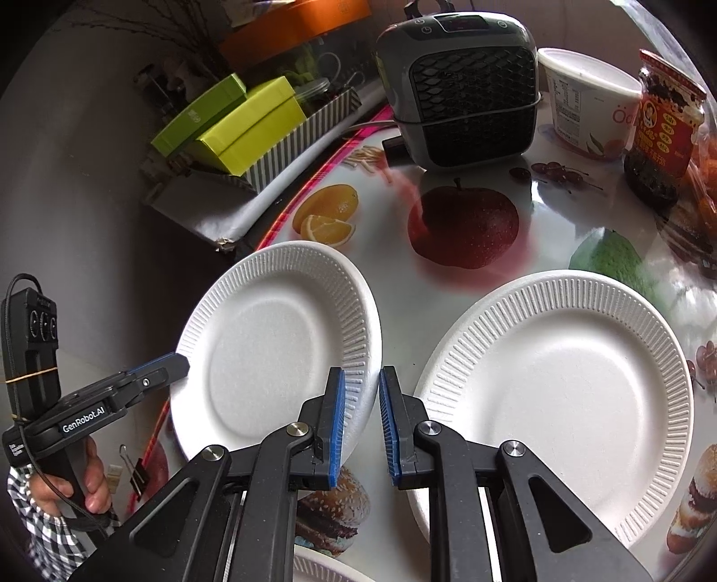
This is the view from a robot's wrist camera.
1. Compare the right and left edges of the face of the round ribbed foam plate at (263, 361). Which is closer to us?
Right.
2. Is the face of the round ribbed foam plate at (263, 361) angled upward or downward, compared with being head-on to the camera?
Up.
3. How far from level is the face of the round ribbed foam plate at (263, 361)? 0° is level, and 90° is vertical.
3°.
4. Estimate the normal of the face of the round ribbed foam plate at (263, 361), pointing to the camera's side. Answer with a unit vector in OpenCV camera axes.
(-0.40, -0.44, -0.80)
